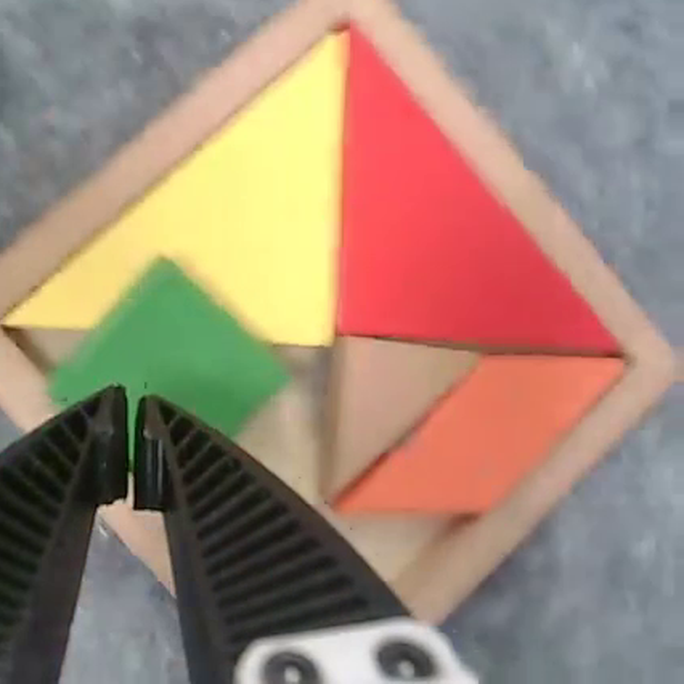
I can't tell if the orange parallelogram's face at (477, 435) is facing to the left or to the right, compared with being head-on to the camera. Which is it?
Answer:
right
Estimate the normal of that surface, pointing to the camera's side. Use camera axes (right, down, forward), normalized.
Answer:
[0.38, 0.04, -0.92]
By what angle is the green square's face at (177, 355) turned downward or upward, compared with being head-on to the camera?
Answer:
5° down
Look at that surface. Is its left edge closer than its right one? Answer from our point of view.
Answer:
yes
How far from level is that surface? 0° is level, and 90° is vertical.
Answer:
2°
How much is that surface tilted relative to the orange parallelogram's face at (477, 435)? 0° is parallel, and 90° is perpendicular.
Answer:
2°
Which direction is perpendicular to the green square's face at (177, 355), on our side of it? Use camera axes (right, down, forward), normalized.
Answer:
[0.37, 0.07, -0.93]
